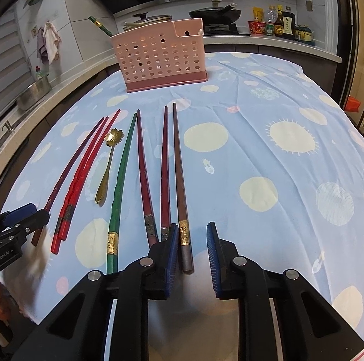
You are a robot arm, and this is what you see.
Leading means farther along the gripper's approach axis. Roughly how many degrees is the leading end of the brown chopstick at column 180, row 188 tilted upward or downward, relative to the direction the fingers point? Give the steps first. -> Ends: upper column 174, row 103; lower column 188, row 273
Axis, lower to upper (right, down, forward): x=-0.07, y=-0.77, z=0.63
Fingers: x=0.06, y=-0.22, z=0.97
Result: upward by 38 degrees
